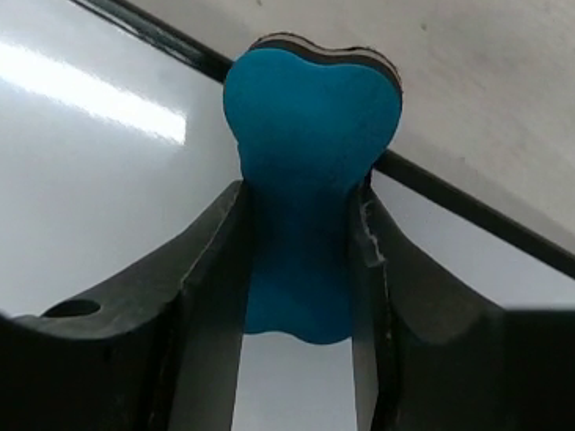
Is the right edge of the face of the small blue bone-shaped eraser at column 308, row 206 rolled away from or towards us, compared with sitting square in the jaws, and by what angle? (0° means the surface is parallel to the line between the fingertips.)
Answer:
7° towards us
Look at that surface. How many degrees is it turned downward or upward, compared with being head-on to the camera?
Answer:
30° downward
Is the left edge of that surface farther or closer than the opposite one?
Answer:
Farther
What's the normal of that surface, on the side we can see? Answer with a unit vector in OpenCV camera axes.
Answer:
x=-0.18, y=0.51, z=-0.84
